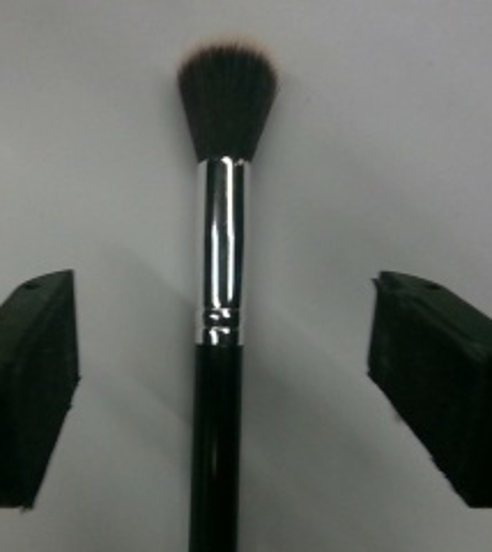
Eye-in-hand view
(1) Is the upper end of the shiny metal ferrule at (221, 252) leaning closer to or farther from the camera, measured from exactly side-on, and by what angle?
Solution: Farther from the camera by 7 deg
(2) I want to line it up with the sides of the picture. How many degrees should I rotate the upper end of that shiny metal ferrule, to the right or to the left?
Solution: Turn it to the left by 2 deg
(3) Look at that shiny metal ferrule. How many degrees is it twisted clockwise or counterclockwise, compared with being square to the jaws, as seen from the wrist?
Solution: Clockwise by 2 deg
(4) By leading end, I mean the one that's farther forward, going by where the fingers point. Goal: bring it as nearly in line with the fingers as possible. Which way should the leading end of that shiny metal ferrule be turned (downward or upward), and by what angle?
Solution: Turn it downward by 68 deg
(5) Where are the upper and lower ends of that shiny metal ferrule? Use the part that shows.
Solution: (224, 157) and (218, 345)
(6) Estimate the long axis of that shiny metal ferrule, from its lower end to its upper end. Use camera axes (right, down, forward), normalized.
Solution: [0.03, -1.00, 0.08]
